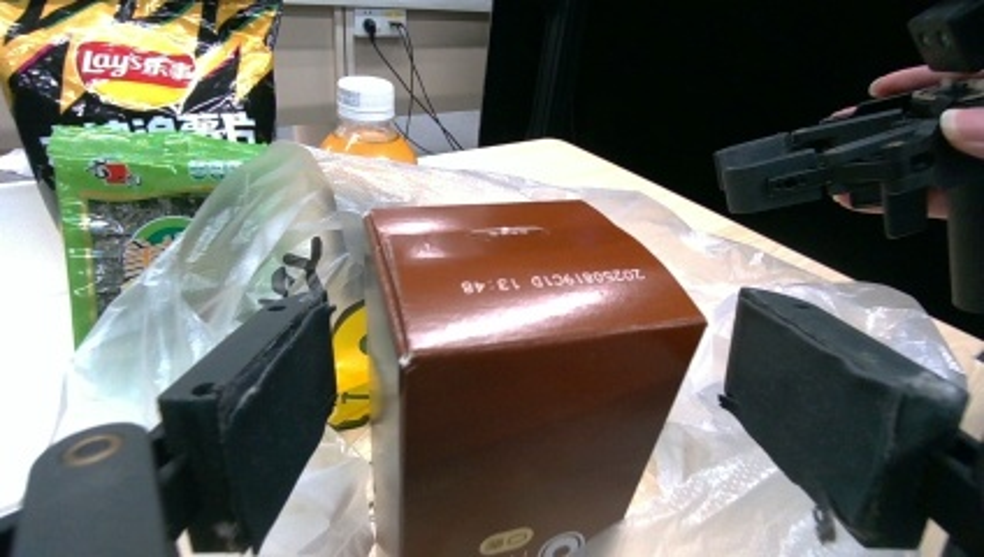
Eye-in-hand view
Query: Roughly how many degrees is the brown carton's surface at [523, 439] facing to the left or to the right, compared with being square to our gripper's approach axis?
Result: right by 18°
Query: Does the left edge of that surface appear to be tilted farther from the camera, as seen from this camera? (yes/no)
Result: no
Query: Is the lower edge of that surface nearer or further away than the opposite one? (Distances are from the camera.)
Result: further away
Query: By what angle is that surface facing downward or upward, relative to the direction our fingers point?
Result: down by 17°
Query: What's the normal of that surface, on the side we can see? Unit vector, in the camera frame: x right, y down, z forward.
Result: x=0.29, y=0.54, z=-0.79
